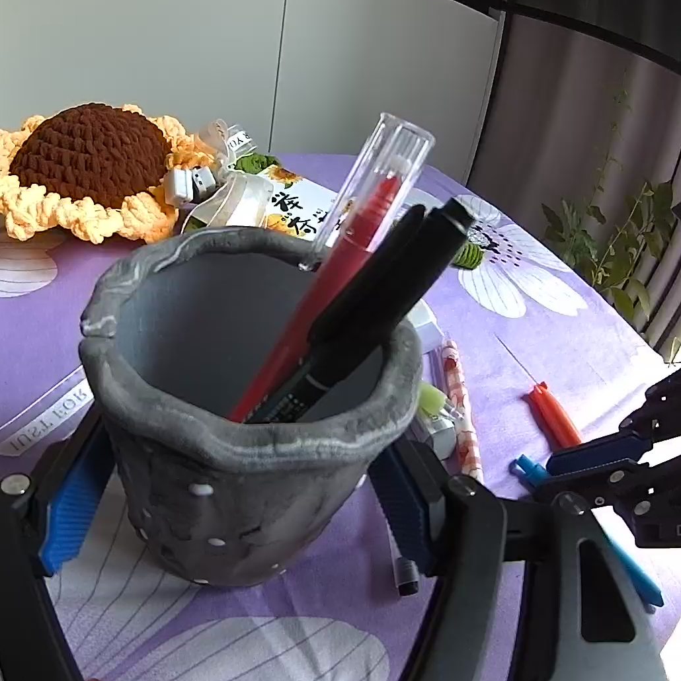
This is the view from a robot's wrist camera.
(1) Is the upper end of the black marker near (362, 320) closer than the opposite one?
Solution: Yes.
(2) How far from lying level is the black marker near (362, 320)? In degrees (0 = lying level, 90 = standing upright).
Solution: 63 degrees.
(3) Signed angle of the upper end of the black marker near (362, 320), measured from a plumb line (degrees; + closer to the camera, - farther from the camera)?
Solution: -17
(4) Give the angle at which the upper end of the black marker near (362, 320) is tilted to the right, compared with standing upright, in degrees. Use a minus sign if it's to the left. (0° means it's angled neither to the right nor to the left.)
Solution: 22
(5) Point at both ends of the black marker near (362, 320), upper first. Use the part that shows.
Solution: (458, 201) and (257, 433)
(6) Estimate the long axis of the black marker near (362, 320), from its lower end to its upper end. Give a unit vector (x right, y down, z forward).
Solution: [0.61, -0.69, -0.38]
